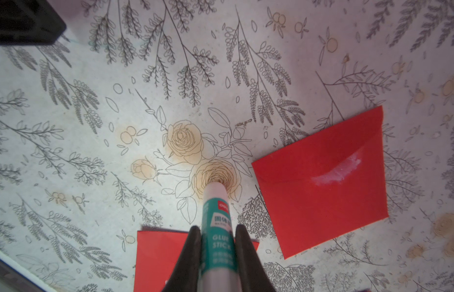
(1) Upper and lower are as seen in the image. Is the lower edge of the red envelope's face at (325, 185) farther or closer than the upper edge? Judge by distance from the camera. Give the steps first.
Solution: Normal (right, down, forward): x=0.14, y=0.32, z=-0.94
Result: Farther.
